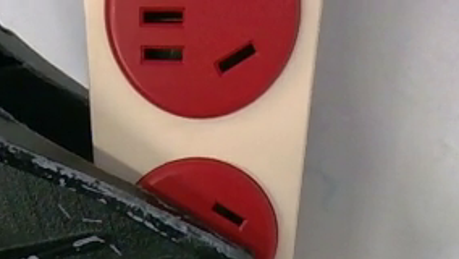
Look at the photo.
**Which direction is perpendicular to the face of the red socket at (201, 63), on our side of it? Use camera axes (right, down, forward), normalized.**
(0.08, 0.21, -0.97)

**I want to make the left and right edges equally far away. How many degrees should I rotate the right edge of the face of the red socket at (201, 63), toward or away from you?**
turn it 3 degrees toward me

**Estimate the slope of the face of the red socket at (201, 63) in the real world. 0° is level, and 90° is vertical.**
43 degrees

